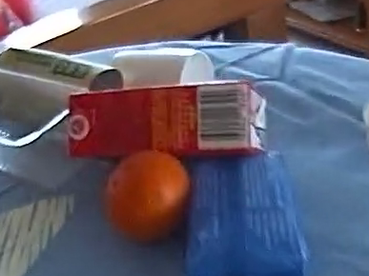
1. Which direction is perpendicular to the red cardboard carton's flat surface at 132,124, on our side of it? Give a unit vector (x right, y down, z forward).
[-0.35, -0.12, -0.93]
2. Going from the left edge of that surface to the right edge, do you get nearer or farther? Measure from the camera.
nearer
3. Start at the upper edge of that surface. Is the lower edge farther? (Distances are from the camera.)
no
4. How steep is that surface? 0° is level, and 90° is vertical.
49 deg
